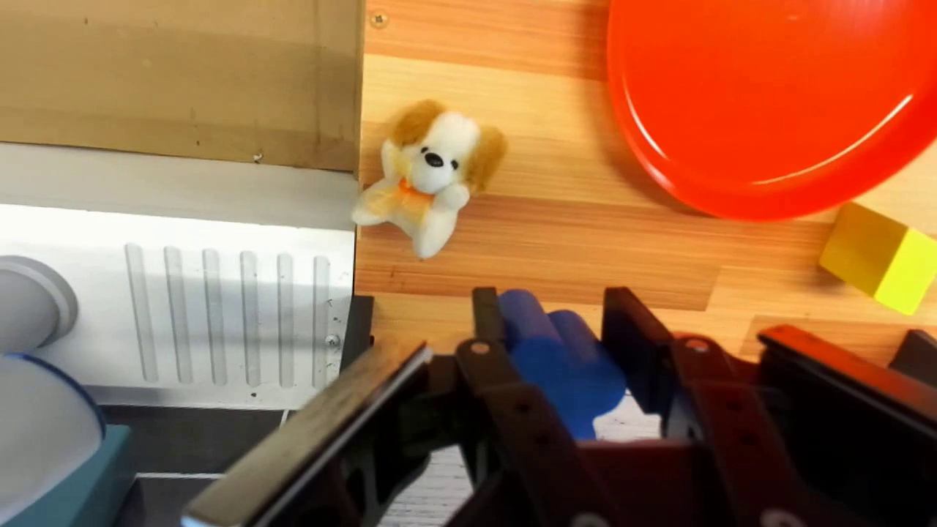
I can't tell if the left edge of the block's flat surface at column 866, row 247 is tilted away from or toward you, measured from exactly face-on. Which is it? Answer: away from me
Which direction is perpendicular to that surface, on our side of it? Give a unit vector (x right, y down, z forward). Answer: [-0.98, -0.08, -0.16]
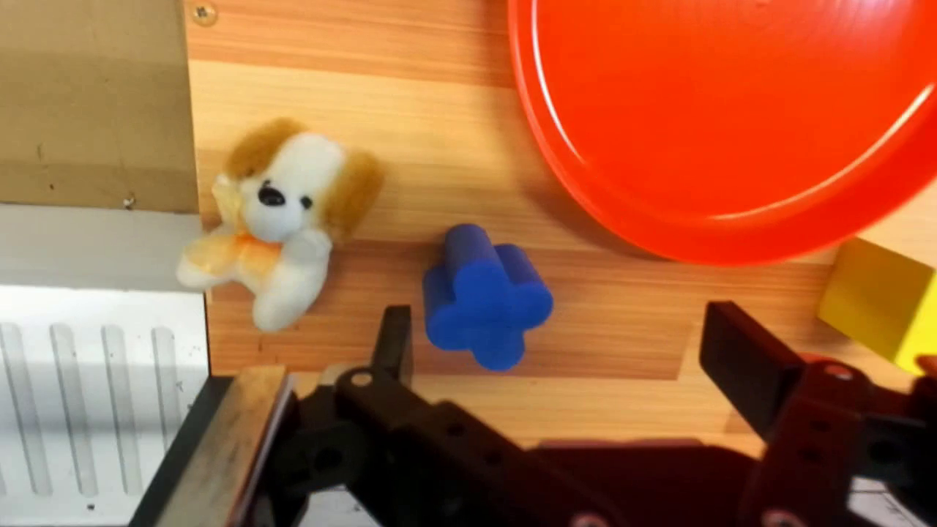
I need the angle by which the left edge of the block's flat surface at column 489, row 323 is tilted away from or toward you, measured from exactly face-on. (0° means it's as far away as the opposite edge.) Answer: toward me by 10°
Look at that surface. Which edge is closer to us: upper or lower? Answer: the upper edge
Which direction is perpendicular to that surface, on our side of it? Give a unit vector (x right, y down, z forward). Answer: [0.12, 0.34, -0.93]
